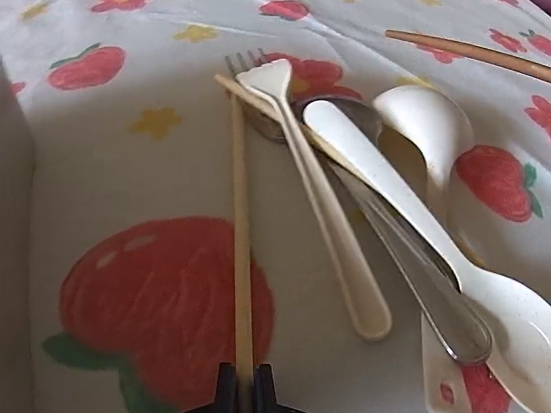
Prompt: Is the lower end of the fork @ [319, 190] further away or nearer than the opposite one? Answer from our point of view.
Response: nearer

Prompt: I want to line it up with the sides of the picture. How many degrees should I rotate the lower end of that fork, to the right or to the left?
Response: turn it 23 degrees to the left

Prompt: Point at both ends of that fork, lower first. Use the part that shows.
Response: [378, 340] and [252, 45]

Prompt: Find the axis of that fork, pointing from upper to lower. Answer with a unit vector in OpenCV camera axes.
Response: (0.33, 0.87, -0.36)

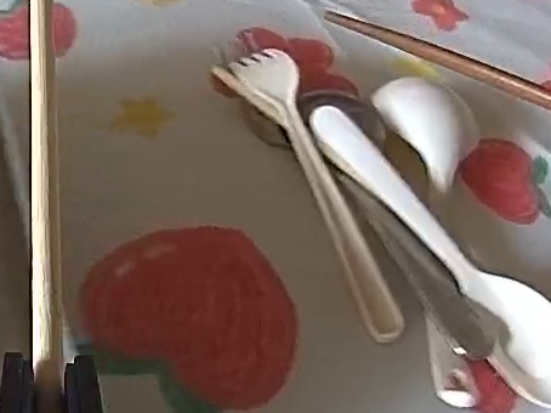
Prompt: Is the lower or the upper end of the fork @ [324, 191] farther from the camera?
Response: the upper end

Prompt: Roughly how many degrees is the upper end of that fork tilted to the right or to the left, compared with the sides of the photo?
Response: 25 degrees to the left

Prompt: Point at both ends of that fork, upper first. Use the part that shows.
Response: [250, 44] and [391, 341]

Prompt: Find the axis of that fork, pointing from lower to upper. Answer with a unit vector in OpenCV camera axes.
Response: (-0.41, -0.88, 0.23)

